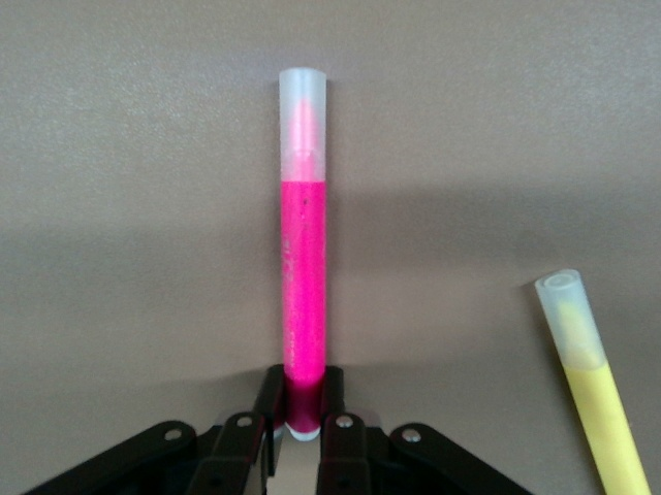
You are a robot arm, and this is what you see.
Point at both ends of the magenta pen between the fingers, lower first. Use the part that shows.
(307, 439) and (301, 68)
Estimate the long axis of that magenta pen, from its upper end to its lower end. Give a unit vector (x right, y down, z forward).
(0.01, 0.99, 0.15)
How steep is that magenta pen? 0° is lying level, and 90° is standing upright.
2°
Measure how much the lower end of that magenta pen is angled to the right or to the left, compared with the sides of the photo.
right by 1°
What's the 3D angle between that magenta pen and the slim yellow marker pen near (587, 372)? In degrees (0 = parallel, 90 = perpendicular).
22°
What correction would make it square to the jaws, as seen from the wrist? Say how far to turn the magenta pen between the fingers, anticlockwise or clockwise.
0°
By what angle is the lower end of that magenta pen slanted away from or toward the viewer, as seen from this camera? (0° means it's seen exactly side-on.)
away by 12°
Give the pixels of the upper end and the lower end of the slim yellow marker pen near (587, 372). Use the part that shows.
(553, 272) and (631, 494)
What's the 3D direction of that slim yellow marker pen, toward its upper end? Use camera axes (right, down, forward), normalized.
(-0.38, -0.92, -0.11)
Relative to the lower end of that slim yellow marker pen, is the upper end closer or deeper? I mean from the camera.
closer
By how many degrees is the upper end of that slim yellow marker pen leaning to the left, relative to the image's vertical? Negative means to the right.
19
